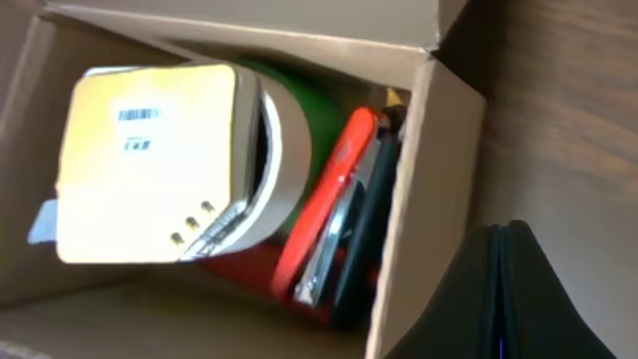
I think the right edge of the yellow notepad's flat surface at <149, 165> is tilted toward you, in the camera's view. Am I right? yep
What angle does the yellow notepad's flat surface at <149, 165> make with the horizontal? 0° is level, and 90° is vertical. 3°
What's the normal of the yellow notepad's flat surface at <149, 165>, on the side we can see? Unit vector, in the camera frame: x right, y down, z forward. (-0.45, -0.06, -0.89)
